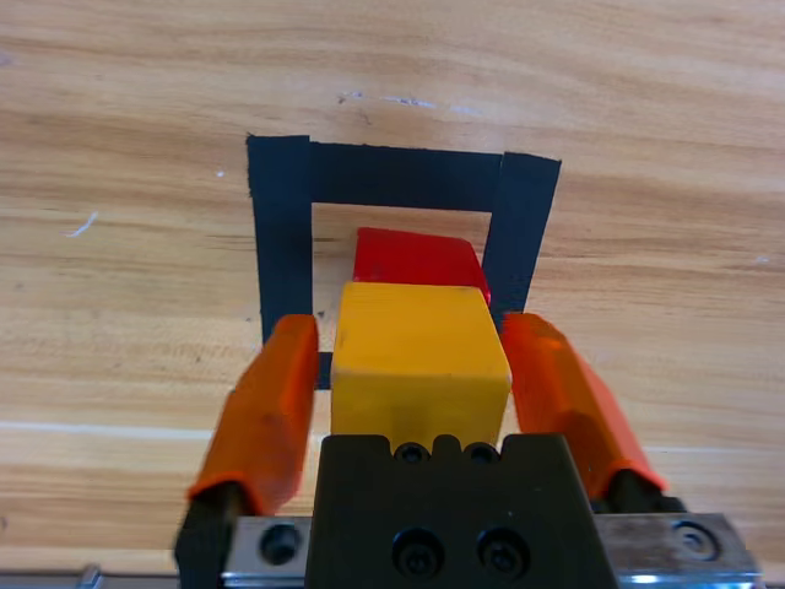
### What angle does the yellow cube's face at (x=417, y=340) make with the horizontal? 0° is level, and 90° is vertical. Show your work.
Normal (right, down, forward): (0.05, -0.86, -0.51)
Up: (0.03, 0.49, -0.87)
Result: 88°.

